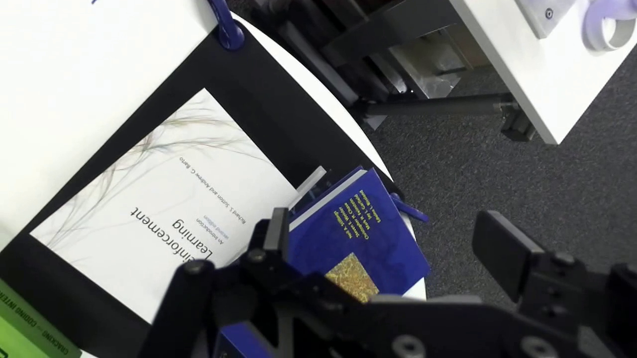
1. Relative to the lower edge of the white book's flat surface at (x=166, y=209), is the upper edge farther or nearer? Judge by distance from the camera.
Nearer
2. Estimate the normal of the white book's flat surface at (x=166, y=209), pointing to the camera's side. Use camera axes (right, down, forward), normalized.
[0.35, 0.15, -0.93]
